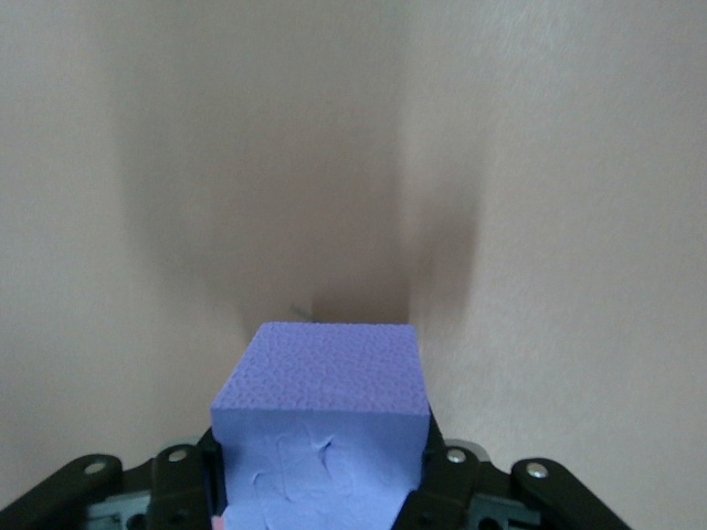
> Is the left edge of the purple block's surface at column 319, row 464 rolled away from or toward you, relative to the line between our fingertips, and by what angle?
away from me by 3°
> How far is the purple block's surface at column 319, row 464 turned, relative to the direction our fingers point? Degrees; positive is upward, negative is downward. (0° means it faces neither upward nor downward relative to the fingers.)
-8
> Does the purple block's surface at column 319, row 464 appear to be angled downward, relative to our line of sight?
yes
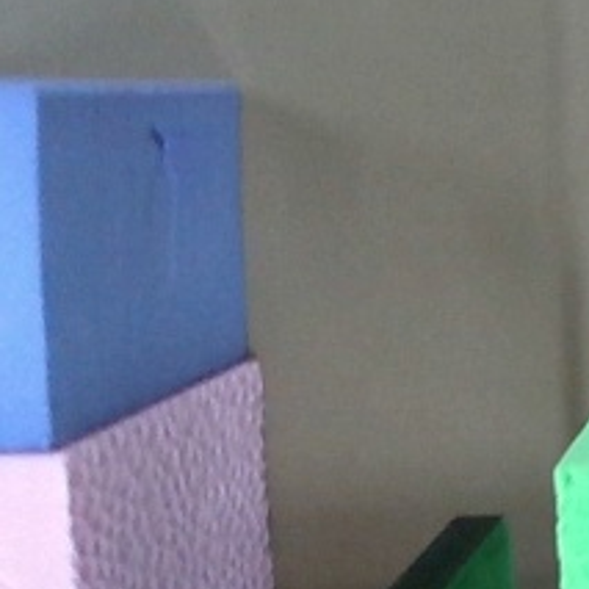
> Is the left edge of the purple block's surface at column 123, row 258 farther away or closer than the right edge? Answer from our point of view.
closer
